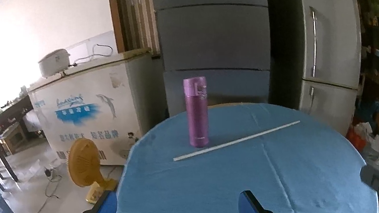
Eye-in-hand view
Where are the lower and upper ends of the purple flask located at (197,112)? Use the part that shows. (199,147) and (193,77)
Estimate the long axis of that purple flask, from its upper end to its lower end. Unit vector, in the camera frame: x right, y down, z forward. (0.10, 0.91, 0.40)
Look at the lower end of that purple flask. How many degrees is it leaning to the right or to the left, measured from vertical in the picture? right by 5°
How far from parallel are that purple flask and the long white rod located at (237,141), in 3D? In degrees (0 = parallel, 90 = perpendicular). 88°
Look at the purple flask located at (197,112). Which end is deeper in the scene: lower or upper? lower
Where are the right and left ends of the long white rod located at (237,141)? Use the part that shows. (299,121) and (173,160)
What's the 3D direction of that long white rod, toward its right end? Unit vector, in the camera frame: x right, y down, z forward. (0.93, -0.20, 0.31)
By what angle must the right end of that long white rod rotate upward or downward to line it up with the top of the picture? turn it down by 17°
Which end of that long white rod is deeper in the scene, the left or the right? right
